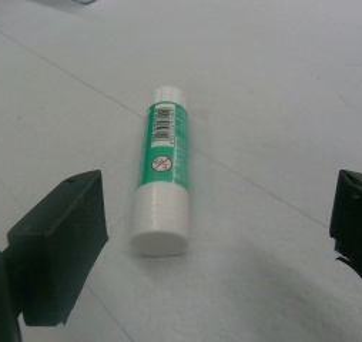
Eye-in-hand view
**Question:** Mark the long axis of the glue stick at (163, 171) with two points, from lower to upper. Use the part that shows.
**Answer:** (159, 256) and (167, 87)

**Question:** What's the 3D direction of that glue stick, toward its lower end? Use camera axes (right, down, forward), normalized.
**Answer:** (-0.01, 0.81, -0.59)

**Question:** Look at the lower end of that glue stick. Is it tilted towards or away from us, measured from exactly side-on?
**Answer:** Towards

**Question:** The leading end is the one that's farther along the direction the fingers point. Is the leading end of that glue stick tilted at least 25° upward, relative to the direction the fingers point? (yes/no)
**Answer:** Yes

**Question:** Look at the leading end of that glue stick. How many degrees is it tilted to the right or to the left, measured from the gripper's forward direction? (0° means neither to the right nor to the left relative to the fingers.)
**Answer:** Left by 1°

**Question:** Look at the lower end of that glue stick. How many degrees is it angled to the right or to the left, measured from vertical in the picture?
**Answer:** Left by 3°

